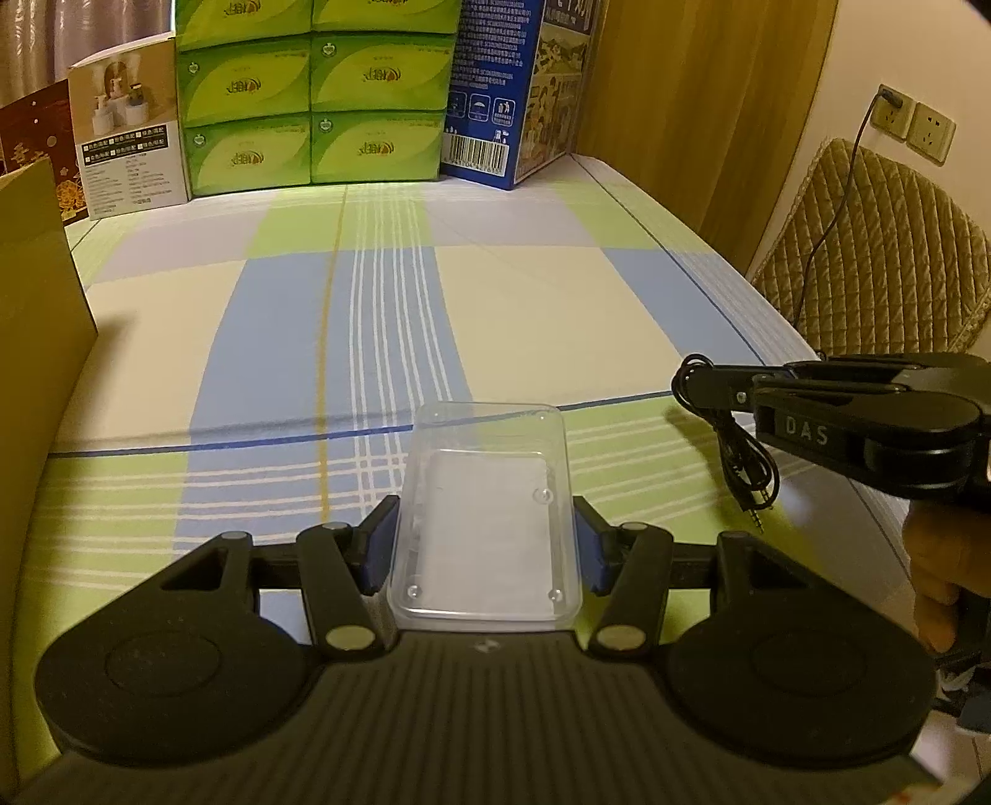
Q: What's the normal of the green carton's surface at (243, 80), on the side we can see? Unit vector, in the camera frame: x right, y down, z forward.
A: [0.24, 0.76, -0.60]
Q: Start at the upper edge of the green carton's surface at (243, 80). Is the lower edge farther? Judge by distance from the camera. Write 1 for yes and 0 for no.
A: 1
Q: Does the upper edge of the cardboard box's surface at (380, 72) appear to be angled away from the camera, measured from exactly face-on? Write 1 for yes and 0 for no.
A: 0
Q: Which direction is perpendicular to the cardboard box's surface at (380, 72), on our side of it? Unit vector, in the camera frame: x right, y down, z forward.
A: [0.24, 0.75, -0.61]
